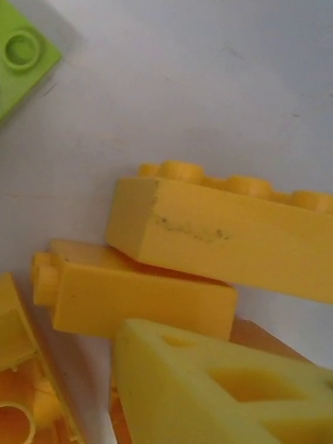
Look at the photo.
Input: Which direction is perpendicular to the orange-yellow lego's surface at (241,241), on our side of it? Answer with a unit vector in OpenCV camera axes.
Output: x=0.37, y=0.00, z=-0.93
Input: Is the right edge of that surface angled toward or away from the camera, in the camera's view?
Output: away from the camera
